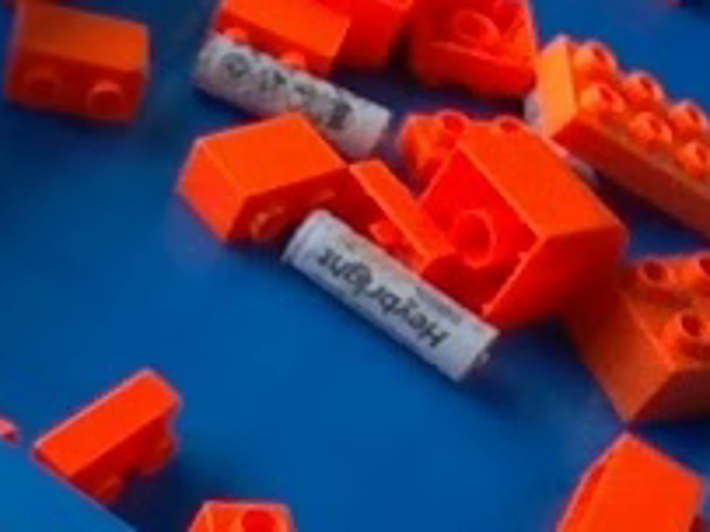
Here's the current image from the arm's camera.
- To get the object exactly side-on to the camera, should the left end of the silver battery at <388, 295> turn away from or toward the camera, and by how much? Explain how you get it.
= Ends: left <297, 230>; right <481, 361>
Axis, right to left (right, down, forward): x=-0.80, y=-0.59, z=0.12
Result: Turn it 5° toward the camera
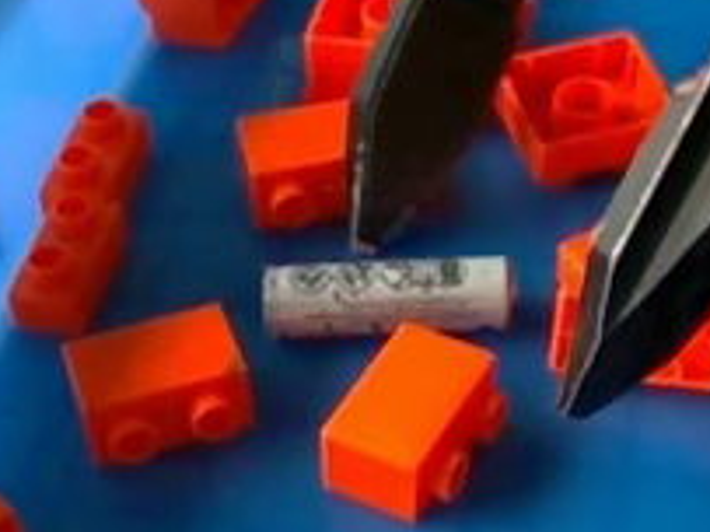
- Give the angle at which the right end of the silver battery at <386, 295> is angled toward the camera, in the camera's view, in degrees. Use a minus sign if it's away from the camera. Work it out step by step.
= Ends: right <512, 286>; left <263, 305>
Axis, left to right (right, down, forward): x=0.99, y=-0.07, z=-0.09
Result: 4
